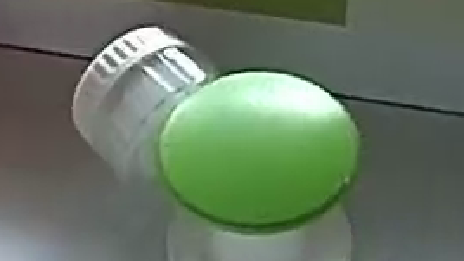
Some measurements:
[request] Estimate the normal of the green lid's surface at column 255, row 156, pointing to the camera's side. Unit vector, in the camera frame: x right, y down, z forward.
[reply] [-0.05, -0.61, -0.79]
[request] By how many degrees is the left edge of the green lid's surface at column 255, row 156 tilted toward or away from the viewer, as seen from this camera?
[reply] Away from the viewer by 2 degrees
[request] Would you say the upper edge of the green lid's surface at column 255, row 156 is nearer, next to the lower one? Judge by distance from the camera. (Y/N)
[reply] N
